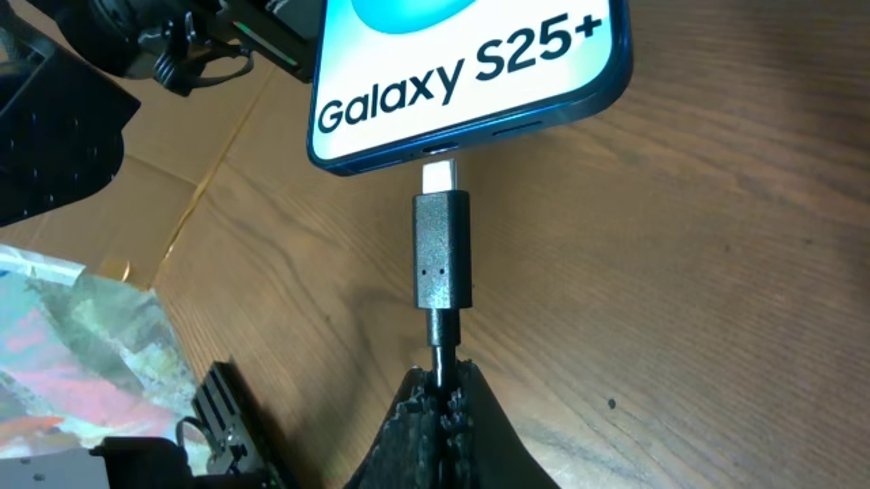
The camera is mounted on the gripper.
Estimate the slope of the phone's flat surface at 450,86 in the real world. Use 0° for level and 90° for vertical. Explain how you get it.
Normal (right, down, forward): [-0.51, -0.18, -0.84]
Up: [-0.58, -0.34, -0.74]
Result: 12 degrees
